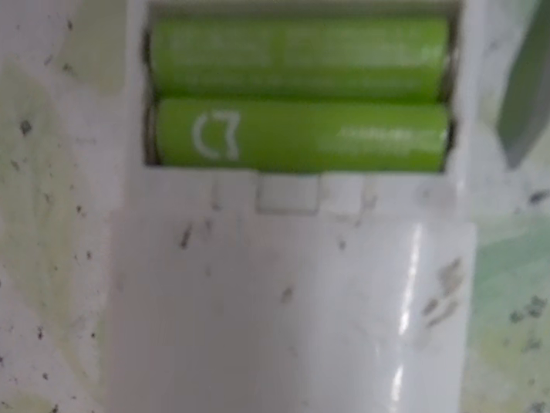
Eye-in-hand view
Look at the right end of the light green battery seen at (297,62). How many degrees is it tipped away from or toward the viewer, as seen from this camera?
Toward by 5 degrees
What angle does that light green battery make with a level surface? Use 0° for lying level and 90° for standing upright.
18 degrees
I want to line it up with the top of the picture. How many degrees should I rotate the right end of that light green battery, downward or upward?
0 degrees
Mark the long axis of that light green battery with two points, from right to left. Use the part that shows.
(449,63) and (149,62)
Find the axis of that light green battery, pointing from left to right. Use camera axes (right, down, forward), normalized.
[0.99, 0.04, -0.12]
